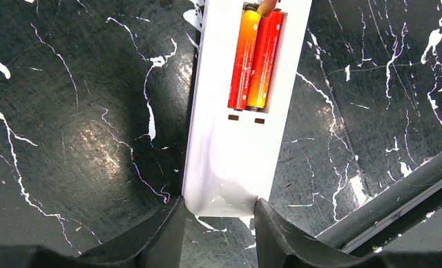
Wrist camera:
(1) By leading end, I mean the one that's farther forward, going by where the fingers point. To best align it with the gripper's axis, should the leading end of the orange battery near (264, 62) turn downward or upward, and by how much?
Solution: Turn it 58° down.
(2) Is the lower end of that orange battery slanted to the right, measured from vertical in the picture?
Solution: No.
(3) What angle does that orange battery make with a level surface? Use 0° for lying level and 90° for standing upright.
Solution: 2°.
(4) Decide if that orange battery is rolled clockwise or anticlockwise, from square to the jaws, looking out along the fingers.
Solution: Clockwise.
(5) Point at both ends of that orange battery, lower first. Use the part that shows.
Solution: (256, 107) and (273, 11)
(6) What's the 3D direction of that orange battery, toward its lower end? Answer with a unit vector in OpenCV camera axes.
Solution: (-0.14, 0.97, 0.18)
